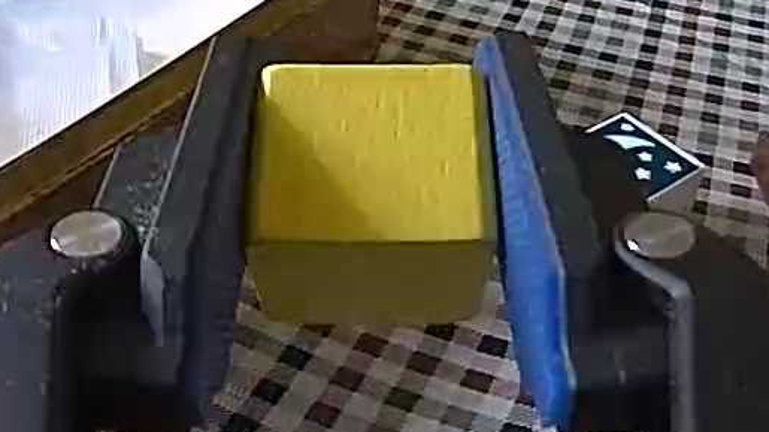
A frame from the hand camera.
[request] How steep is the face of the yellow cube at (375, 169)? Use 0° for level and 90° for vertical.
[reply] 27 degrees
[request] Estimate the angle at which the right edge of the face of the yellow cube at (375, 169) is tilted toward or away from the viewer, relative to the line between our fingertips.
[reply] 0 degrees
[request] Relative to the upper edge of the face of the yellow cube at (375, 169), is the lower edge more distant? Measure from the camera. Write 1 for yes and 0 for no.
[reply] 0
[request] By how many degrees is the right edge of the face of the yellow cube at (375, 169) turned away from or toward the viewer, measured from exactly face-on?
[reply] 1 degree away from the viewer
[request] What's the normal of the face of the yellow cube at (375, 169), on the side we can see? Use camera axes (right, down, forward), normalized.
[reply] [0.02, -0.32, -0.95]
